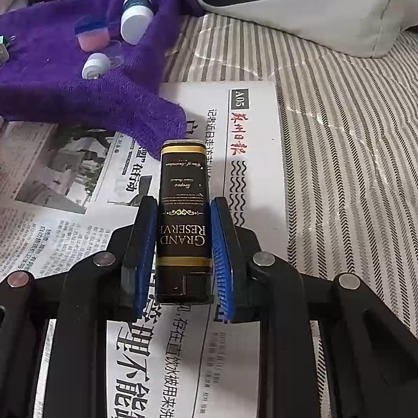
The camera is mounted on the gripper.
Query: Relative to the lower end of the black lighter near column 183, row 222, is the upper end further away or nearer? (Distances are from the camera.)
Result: Further away.
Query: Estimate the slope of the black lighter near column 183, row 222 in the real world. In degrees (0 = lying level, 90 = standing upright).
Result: 4°.
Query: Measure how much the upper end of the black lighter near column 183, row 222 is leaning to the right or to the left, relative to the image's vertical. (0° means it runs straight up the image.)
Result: 1° to the right.
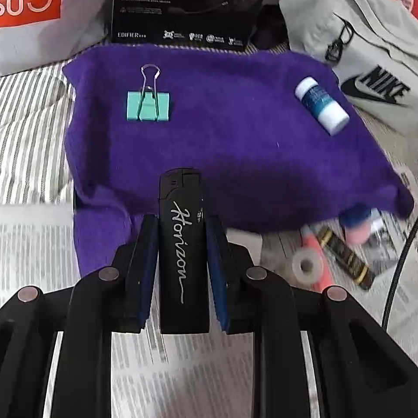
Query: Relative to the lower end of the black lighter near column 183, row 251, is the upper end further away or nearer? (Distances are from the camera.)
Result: Further away.
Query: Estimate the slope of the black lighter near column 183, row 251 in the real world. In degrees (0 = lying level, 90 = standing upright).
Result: 5°.
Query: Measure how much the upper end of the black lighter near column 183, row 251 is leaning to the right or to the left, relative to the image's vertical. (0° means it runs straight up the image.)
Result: 2° to the left.
